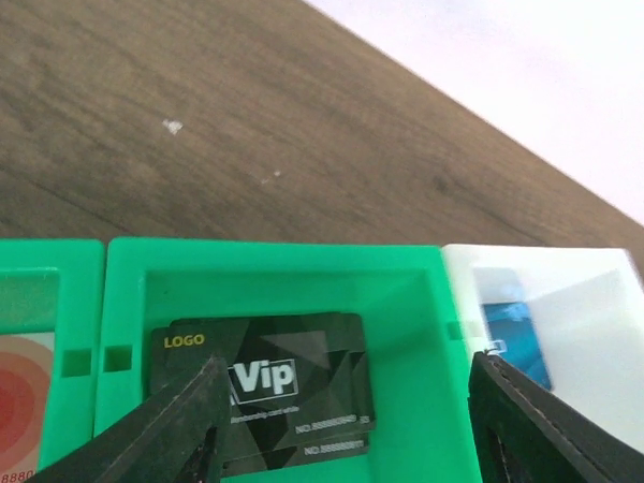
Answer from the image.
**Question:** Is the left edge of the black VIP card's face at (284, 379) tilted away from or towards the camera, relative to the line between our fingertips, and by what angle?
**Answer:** Towards the camera by 25 degrees.

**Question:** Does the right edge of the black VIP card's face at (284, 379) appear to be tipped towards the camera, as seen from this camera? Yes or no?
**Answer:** No.

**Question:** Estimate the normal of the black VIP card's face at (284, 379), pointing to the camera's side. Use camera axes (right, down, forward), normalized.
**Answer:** (0.35, -0.36, -0.86)

